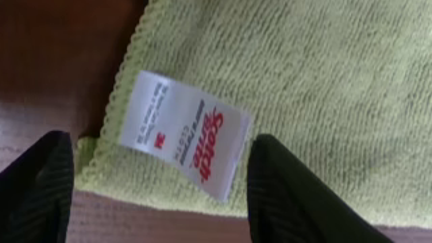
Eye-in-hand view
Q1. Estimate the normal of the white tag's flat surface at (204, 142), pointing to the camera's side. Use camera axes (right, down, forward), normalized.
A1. (-0.72, -0.11, -0.69)

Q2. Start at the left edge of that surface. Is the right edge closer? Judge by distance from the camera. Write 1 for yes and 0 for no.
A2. 1

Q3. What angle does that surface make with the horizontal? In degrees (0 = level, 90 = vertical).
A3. 75 deg.

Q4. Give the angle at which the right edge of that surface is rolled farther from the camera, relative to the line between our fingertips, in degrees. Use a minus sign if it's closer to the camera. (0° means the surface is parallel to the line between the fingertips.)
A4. -53

